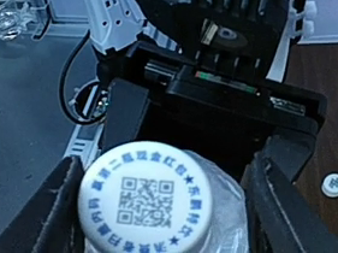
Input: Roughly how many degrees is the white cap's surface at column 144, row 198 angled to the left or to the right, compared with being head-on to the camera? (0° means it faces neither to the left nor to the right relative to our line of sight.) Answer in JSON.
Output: {"direction": "left", "degrees": 7}
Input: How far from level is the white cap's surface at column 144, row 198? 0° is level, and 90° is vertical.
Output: 19°
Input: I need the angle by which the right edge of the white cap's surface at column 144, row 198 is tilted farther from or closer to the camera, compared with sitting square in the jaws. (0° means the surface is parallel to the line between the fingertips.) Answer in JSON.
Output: {"direction": "closer", "degrees": 3}
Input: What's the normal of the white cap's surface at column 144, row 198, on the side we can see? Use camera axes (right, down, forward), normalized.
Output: [-0.06, -0.30, -0.95]
